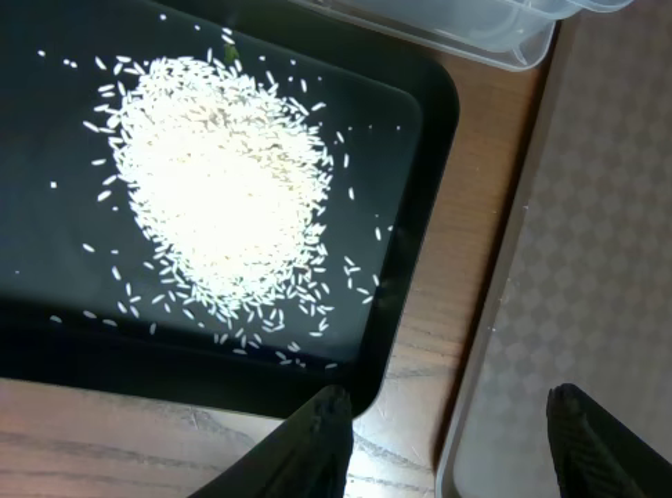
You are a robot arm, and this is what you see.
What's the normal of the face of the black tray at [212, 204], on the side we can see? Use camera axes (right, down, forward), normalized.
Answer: x=0.00, y=0.14, z=-0.99
